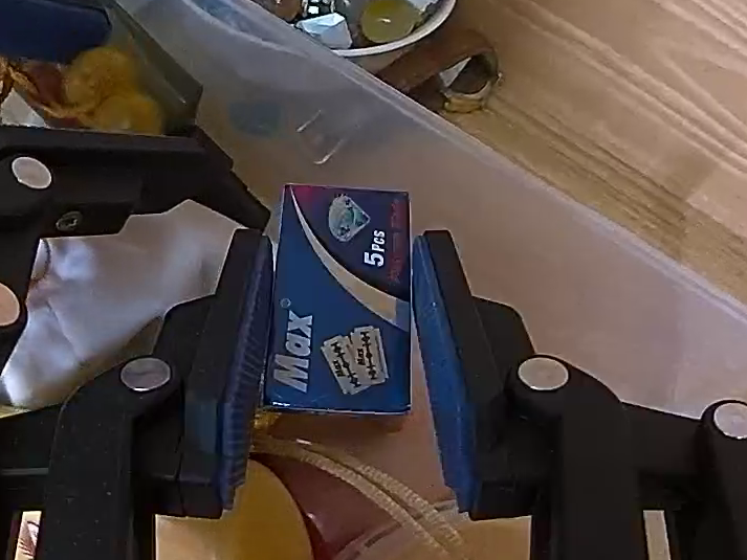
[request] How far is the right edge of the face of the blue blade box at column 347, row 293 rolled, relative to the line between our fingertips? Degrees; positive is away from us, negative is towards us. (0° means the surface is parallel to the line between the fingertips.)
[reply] 4
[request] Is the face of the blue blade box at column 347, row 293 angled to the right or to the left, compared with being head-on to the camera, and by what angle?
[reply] 5 degrees right
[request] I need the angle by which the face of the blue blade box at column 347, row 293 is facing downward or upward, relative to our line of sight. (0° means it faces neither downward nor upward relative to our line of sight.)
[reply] 22 degrees up
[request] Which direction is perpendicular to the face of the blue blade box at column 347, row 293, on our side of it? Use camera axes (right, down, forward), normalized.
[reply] [0.12, -0.40, -0.91]
